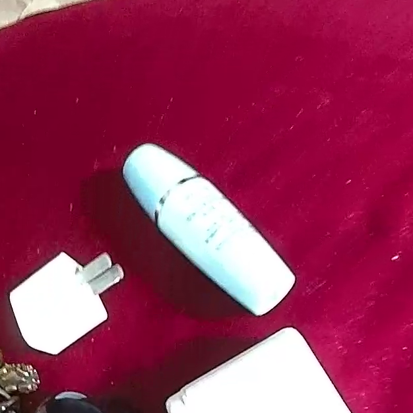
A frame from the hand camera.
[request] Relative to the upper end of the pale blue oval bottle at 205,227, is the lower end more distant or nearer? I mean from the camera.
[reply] nearer
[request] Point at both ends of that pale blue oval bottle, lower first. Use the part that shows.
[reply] 277,304 and 134,149
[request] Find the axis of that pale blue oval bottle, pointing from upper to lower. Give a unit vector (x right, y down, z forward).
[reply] [0.63, 0.66, -0.41]
